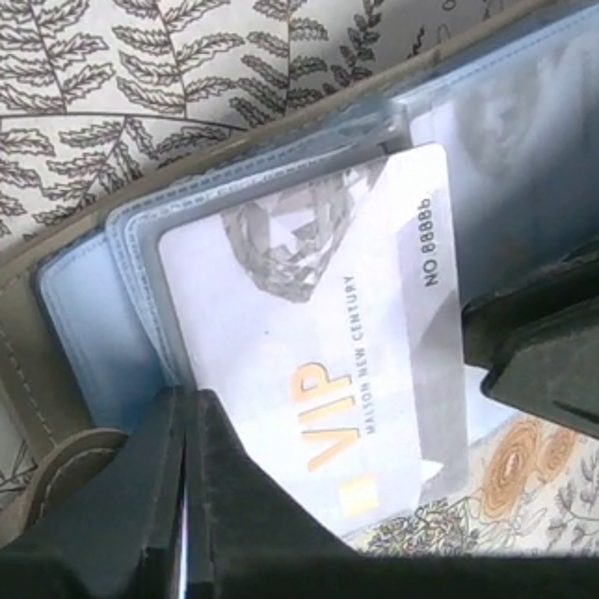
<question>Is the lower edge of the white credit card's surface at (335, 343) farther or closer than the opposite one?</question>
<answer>farther</answer>
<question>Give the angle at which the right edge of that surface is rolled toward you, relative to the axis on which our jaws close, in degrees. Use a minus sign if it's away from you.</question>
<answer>-23</answer>
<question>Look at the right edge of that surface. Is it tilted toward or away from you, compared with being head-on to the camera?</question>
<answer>away from me</answer>
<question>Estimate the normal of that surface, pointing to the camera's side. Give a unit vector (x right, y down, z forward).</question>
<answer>(0.49, 0.38, -0.79)</answer>
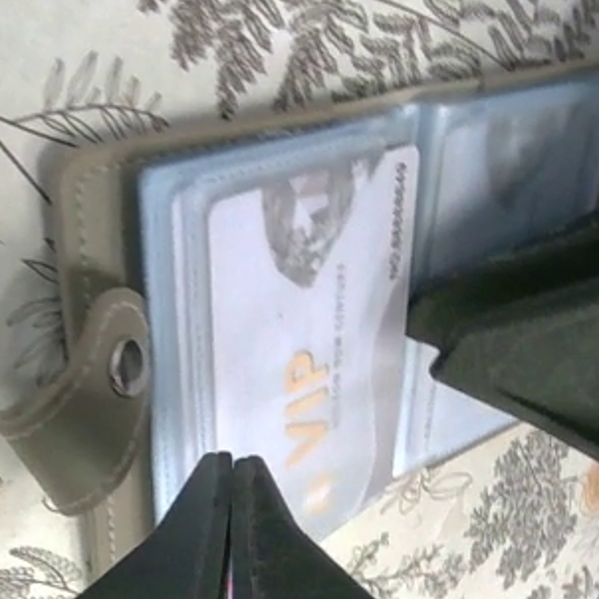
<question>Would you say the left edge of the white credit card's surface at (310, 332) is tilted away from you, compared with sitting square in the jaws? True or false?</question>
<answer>false</answer>
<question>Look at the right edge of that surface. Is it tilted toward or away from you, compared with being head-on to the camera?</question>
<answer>away from me</answer>
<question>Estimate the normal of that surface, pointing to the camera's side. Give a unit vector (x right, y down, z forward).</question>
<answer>(0.67, 0.33, -0.66)</answer>
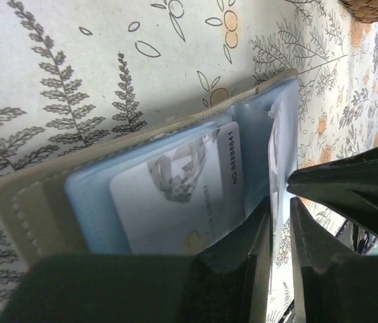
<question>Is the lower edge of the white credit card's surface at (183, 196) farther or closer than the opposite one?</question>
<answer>farther</answer>
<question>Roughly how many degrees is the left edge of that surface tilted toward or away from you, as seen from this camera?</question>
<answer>45 degrees toward me</answer>
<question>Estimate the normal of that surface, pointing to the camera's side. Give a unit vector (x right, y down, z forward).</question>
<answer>(0.69, 0.19, -0.69)</answer>
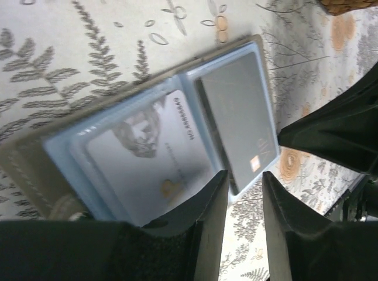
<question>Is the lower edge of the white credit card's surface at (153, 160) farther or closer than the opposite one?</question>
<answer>farther</answer>
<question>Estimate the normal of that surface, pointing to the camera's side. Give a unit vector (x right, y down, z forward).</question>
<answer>(0.61, 0.11, -0.78)</answer>
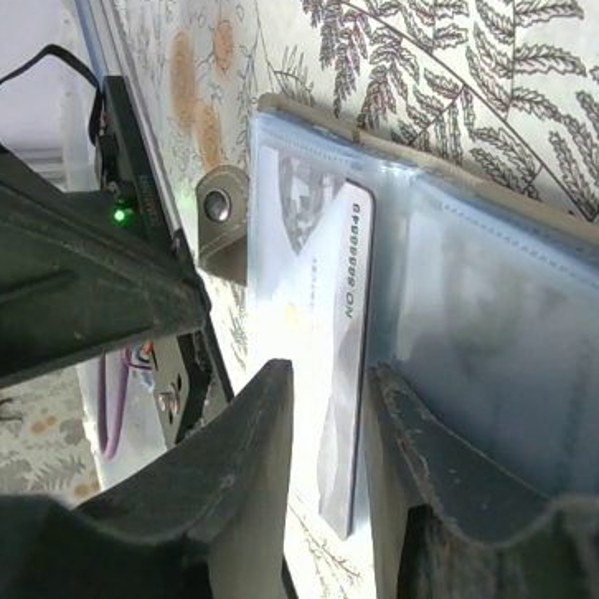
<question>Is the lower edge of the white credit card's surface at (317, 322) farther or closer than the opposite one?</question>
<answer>farther</answer>
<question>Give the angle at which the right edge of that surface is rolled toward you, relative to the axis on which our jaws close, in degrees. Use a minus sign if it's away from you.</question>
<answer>61</answer>
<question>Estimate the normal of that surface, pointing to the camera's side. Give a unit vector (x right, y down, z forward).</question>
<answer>(-0.89, 0.20, -0.40)</answer>
